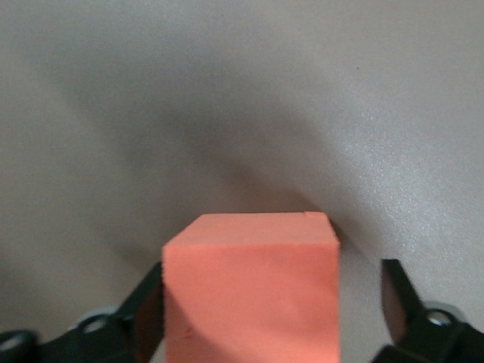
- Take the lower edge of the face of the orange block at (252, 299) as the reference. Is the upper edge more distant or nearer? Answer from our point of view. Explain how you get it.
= Normal (right, down, forward): (-0.16, 0.09, -0.98)
Result: Nearer
